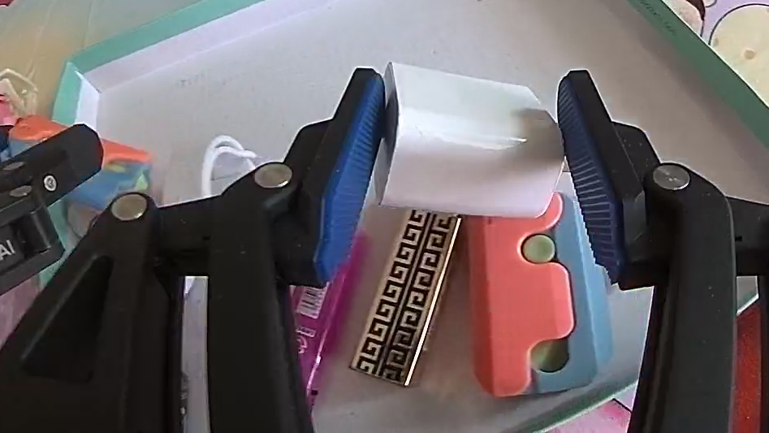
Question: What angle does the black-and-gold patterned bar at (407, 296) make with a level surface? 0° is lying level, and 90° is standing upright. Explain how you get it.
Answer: Ends: lower (382, 381); upper (431, 209)
Axis, upper to lower (right, down, forward): (-0.30, 0.92, -0.25)
Up: (-0.26, -0.36, -0.90)
Result: 2°

